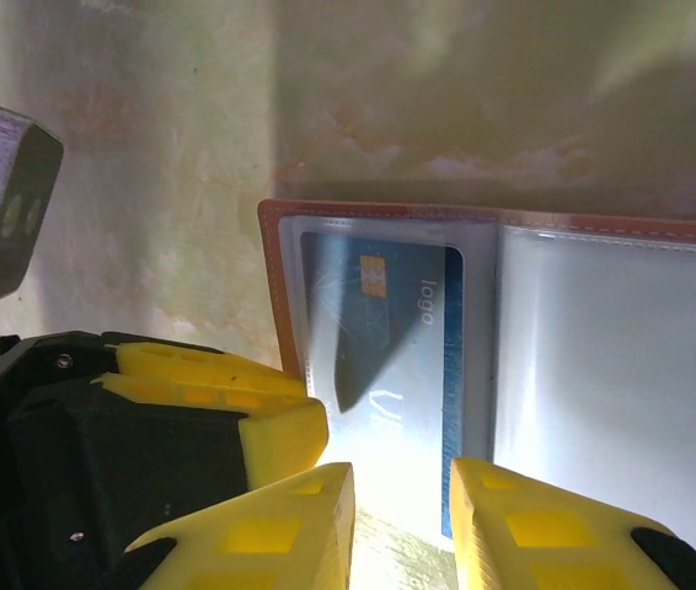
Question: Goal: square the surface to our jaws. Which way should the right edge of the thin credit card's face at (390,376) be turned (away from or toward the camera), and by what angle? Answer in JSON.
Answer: {"turn": "away", "degrees": 36}

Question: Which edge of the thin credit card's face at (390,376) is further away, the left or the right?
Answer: the left edge

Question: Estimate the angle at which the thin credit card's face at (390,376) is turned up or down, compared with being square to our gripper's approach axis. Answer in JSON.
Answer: {"direction": "up", "degrees": 9}

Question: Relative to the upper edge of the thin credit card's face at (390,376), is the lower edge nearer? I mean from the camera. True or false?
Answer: false

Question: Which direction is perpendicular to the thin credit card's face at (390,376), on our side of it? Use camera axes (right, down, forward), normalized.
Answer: (-0.66, 0.24, -0.71)

